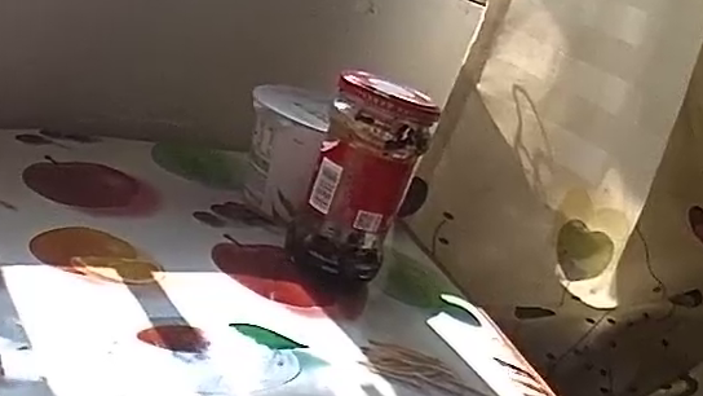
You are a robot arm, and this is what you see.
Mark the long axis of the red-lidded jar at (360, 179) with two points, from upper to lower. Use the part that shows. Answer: (391, 80) and (328, 278)
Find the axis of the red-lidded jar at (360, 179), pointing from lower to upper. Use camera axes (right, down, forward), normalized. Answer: [0.30, -0.90, -0.31]
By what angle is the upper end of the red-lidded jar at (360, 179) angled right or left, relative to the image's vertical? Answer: Right by 18°
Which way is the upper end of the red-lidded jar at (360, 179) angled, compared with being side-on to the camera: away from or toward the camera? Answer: Toward
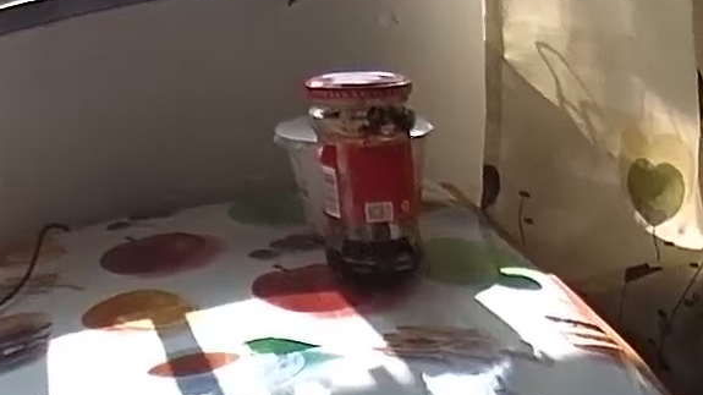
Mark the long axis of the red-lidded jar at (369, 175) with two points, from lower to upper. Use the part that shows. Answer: (378, 280) and (357, 71)
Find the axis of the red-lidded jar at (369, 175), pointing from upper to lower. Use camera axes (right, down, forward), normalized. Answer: [0.07, 0.95, 0.29]
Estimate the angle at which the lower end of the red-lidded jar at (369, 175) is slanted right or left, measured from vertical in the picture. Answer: Right by 6°
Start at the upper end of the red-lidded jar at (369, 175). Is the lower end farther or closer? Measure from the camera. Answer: Farther
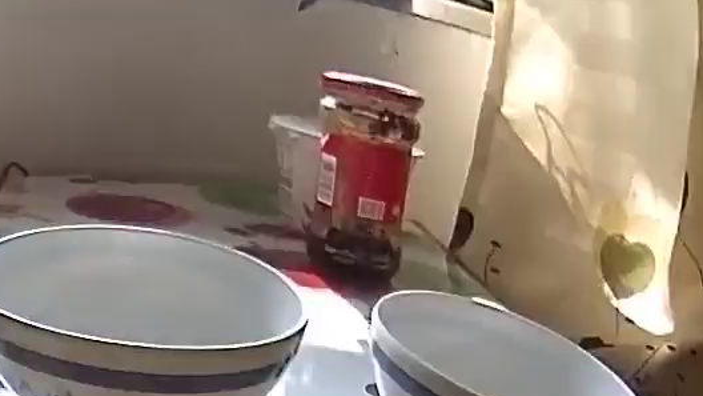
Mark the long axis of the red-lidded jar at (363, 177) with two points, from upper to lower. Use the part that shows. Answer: (376, 78) and (346, 278)
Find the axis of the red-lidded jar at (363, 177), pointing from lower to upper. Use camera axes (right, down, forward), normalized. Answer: [0.20, -0.96, -0.19]
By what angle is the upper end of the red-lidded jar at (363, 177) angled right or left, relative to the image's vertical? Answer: Right by 9°
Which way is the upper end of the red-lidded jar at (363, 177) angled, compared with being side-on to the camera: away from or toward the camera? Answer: Toward
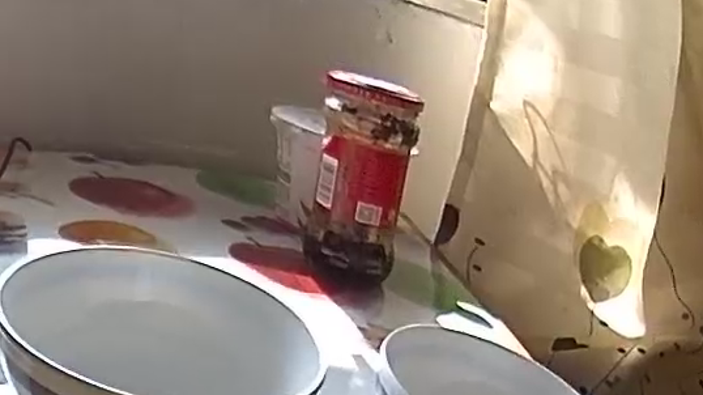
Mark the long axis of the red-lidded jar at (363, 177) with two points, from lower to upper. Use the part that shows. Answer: (340, 275) and (380, 78)
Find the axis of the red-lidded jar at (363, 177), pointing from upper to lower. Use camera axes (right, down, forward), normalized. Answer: [-0.26, 0.94, 0.21]
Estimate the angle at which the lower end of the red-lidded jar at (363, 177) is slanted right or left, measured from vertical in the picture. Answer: Left by 11°
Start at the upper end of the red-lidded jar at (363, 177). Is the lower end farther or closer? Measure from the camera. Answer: Farther
